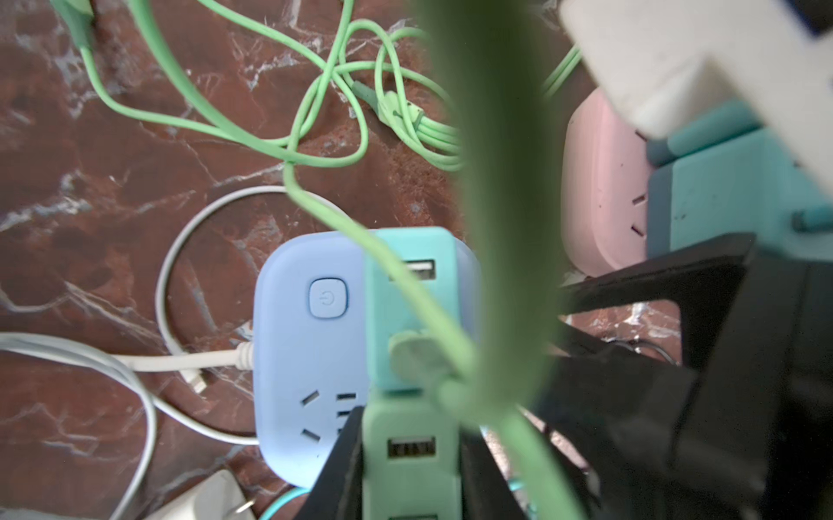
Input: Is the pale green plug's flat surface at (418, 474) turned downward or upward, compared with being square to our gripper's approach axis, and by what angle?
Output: upward by 31°
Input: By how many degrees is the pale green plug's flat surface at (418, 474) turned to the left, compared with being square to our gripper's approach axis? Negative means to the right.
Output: -1
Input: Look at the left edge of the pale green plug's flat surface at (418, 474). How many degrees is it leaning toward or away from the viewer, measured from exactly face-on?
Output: toward the viewer by 2°
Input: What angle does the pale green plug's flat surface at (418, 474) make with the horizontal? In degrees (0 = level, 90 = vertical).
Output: 3°
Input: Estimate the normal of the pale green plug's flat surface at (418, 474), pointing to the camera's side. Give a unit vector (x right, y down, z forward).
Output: x=0.03, y=-0.08, z=-1.00
